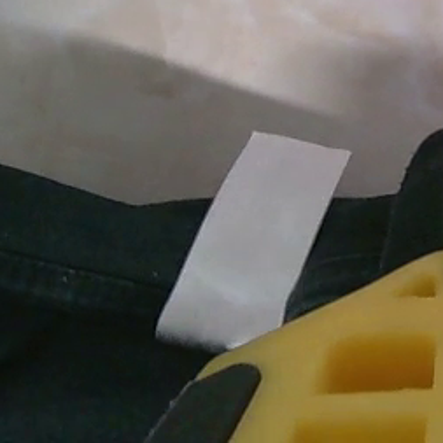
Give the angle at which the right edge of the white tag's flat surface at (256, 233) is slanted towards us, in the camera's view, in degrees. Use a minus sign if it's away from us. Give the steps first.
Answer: Normal (right, down, forward): x=-0.35, y=-0.19, z=-0.91
Result: 19
